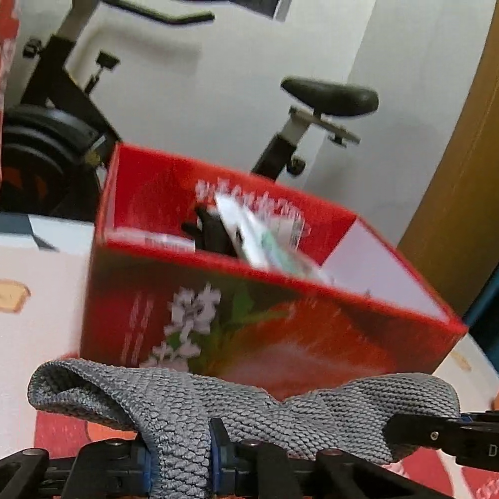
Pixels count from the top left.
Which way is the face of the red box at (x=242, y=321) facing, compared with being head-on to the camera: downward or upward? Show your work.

Normal (right, down, forward): [0.24, 0.46, -0.85]
Result: downward

